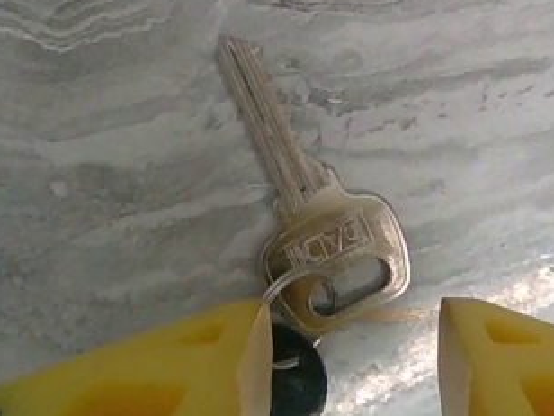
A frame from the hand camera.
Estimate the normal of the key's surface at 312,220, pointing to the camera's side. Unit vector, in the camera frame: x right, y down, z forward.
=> (0.03, 0.19, -0.98)
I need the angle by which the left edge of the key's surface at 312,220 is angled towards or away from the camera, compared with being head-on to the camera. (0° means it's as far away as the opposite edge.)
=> towards by 5 degrees
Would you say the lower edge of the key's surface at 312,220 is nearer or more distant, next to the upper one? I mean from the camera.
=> more distant
